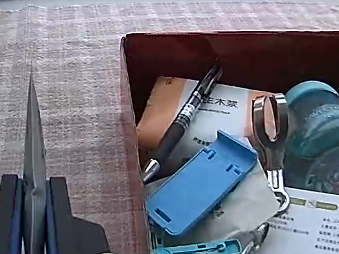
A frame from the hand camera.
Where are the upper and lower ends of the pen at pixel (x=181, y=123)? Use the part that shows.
(x=218, y=63) and (x=141, y=181)
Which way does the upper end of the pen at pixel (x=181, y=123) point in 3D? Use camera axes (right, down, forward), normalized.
x=0.43, y=-0.62, z=0.65
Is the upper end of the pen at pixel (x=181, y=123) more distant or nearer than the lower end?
more distant
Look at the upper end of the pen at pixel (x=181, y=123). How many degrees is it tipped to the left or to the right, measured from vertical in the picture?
right by 33 degrees
